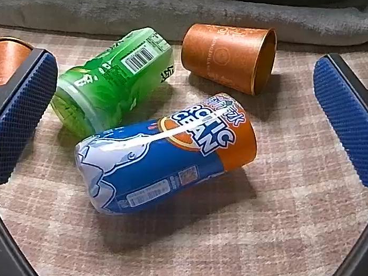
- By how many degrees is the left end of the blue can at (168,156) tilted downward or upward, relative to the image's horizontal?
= down by 23°
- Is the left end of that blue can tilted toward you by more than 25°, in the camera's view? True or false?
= false
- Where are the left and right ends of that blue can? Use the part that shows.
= (84,186) and (248,117)
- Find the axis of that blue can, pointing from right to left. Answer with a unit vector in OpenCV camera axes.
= x=-0.87, y=0.41, z=-0.30
